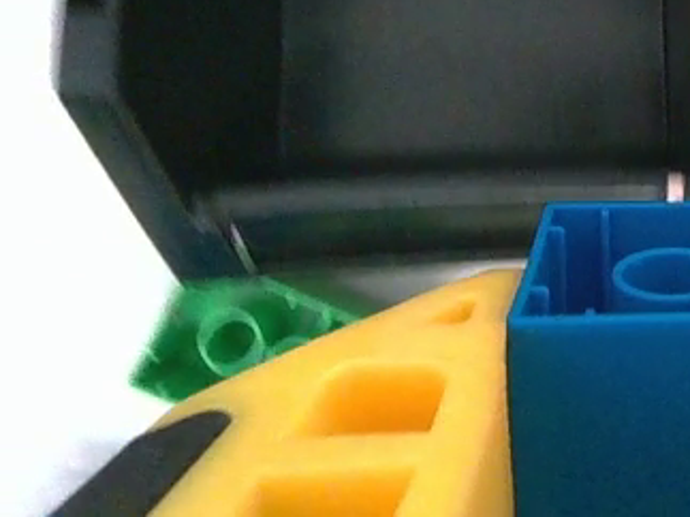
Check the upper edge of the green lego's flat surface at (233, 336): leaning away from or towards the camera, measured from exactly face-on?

towards the camera

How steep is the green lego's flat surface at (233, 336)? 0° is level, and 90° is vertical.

6°

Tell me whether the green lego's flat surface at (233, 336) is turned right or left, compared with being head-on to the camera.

left

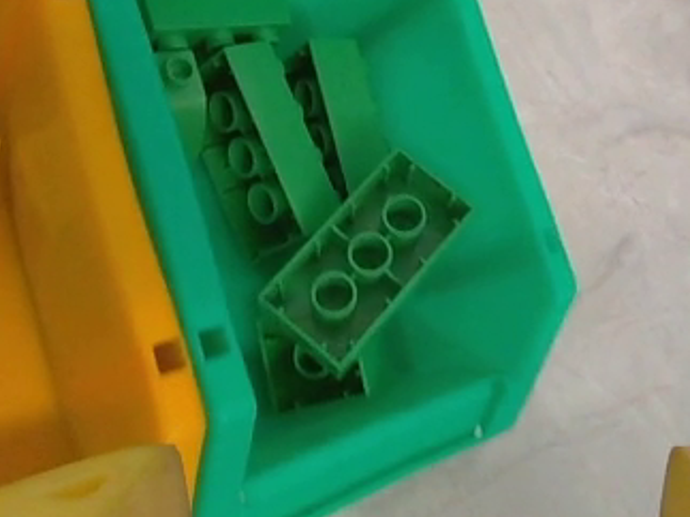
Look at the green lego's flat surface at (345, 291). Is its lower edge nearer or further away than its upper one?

nearer

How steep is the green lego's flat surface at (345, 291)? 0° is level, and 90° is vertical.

29°

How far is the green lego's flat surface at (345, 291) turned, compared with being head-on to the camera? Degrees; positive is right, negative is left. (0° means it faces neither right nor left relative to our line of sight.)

0

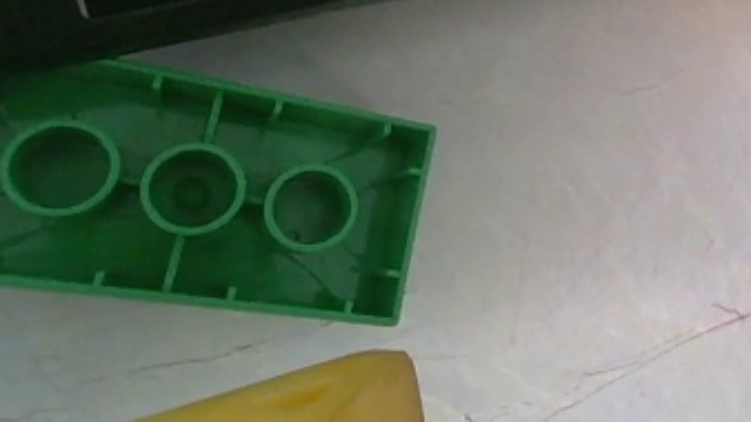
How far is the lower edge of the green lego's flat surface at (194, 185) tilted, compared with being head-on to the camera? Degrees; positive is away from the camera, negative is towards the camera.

-3

